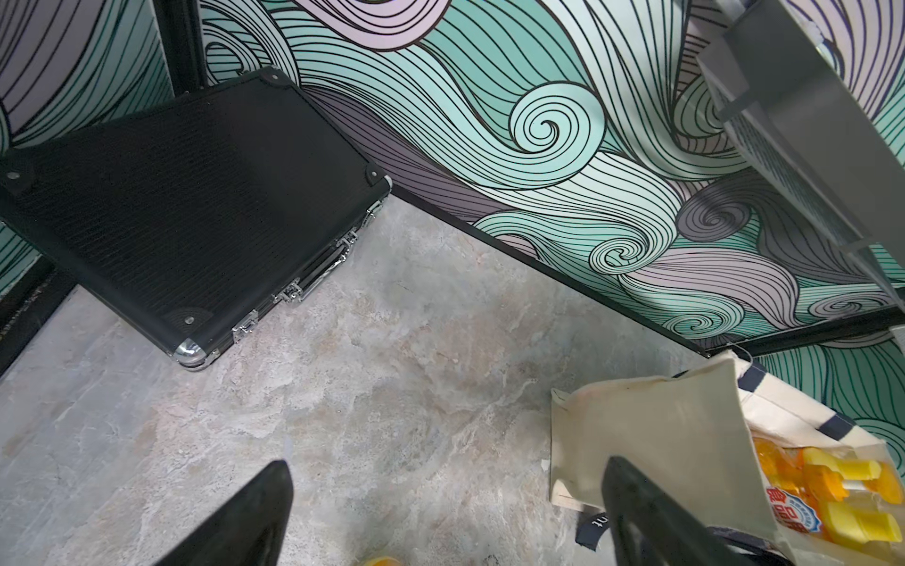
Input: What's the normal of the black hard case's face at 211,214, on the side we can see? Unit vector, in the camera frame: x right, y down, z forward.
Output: (0.50, -0.39, -0.77)
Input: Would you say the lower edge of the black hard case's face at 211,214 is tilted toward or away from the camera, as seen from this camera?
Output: toward
